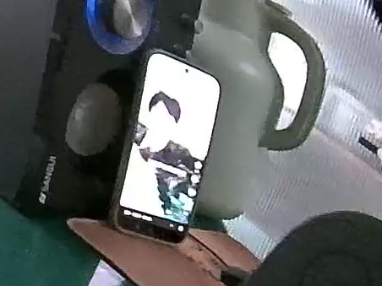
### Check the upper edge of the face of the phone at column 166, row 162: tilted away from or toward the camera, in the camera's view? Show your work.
Normal (right, down, forward): x=0.60, y=0.25, z=-0.76
Result: toward the camera

